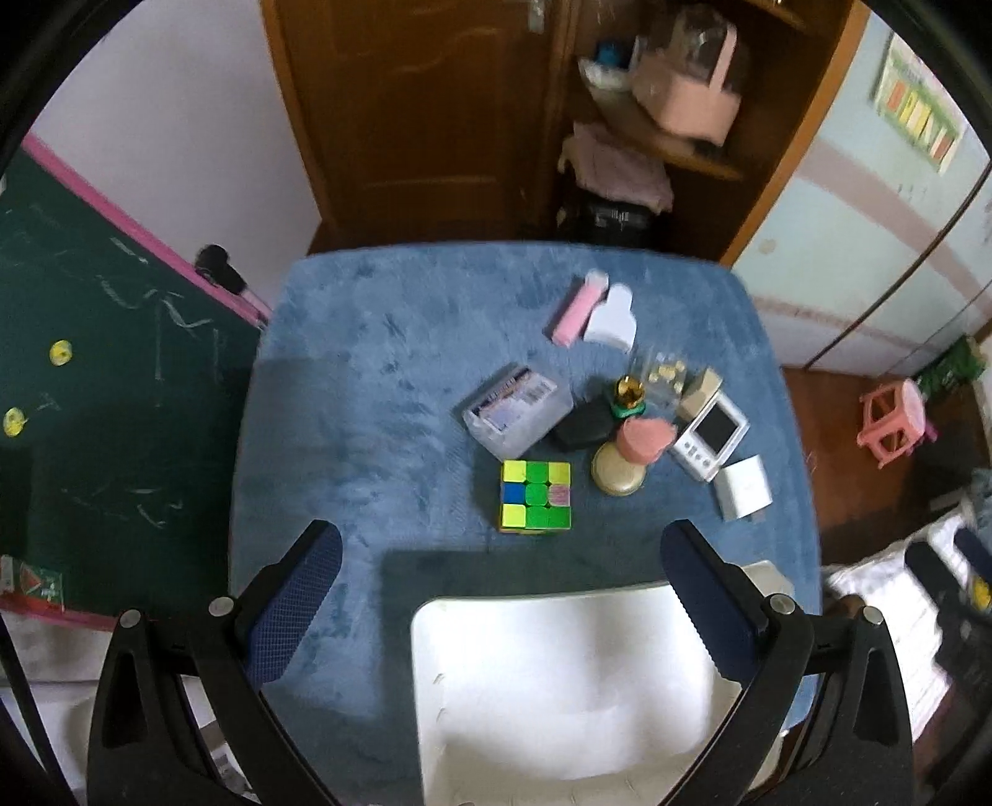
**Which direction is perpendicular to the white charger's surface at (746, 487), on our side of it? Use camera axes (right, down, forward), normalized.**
x=0.04, y=-0.34, z=-0.94

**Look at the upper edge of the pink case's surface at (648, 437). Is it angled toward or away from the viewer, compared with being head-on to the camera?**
away from the viewer

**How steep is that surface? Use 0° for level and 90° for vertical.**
14 degrees

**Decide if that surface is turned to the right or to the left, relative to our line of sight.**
to the right

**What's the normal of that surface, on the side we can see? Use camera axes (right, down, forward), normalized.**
x=0.24, y=-0.50, z=-0.83

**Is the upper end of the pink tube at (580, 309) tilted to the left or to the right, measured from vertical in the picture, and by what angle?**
to the right by 32 degrees

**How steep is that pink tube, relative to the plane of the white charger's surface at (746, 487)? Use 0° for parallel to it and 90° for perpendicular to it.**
1 degree

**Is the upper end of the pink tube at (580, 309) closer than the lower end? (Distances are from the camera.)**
no

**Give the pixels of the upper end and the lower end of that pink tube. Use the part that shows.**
(603, 272) and (557, 345)

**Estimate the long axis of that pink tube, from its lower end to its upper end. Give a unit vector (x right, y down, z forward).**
x=0.53, y=-0.80, z=0.29

